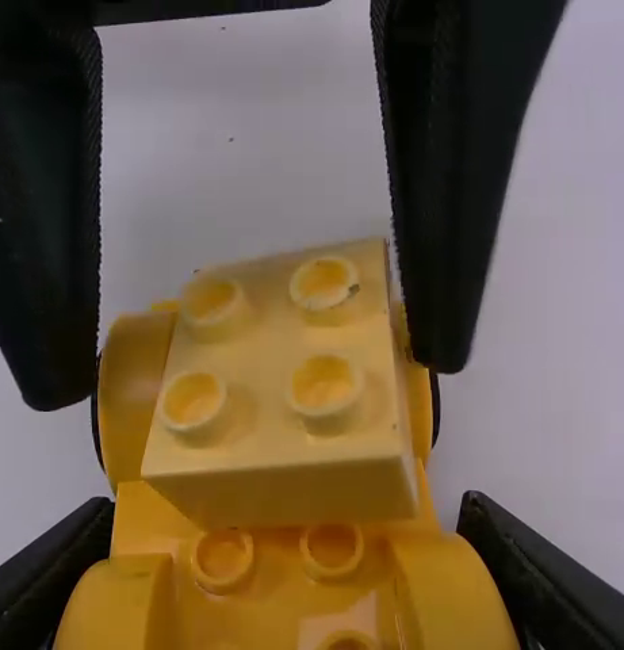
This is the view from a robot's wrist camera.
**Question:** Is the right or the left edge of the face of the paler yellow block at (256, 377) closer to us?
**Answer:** Right.

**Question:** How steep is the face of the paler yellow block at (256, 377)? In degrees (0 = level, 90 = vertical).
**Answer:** 14°.

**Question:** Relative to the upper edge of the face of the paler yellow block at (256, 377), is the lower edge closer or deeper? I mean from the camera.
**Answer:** Closer.

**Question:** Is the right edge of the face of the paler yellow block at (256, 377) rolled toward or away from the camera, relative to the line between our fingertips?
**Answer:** Toward.

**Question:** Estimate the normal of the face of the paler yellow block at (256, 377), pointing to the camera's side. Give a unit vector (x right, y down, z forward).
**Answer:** (-0.22, -0.57, -0.79)

